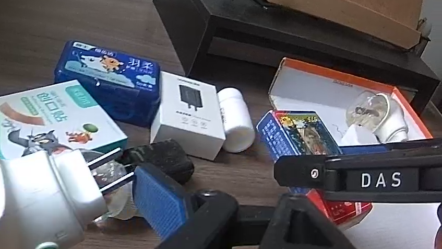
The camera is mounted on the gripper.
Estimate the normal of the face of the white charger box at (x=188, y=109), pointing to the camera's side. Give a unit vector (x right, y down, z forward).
(0.42, -0.72, -0.55)
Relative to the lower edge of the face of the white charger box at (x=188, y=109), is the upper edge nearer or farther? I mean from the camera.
farther
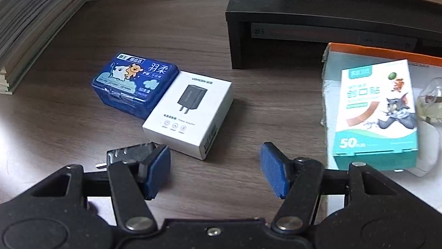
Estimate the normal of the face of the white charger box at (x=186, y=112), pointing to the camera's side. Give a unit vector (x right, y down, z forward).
(-0.08, -0.56, -0.82)
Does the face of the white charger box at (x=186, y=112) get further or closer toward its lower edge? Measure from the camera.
closer
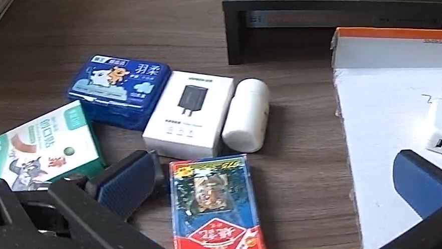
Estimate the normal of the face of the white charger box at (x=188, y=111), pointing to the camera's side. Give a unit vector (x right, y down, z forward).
(-0.08, -0.62, -0.78)
